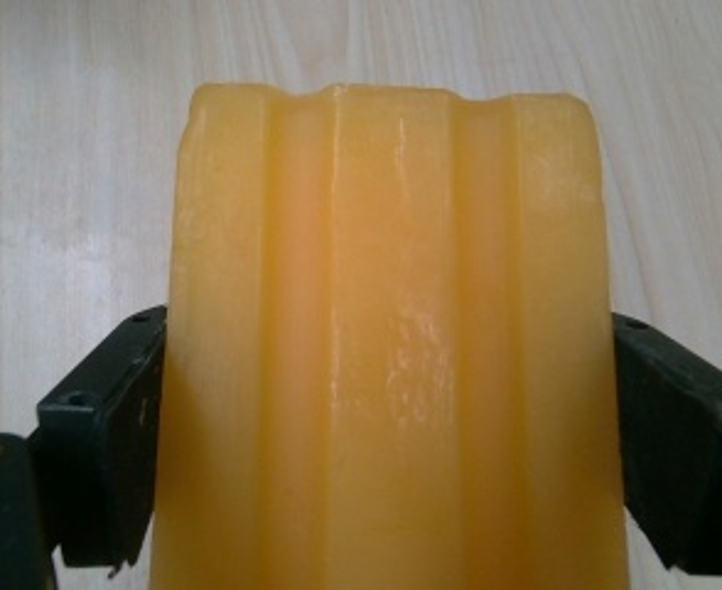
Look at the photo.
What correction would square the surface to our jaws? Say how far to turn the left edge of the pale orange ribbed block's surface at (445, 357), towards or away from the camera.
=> Turn it 4 degrees away from the camera
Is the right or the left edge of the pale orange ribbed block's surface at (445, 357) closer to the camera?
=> The left edge
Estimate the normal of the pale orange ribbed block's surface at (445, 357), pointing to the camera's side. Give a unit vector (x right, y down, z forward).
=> (0.15, -0.17, -0.98)
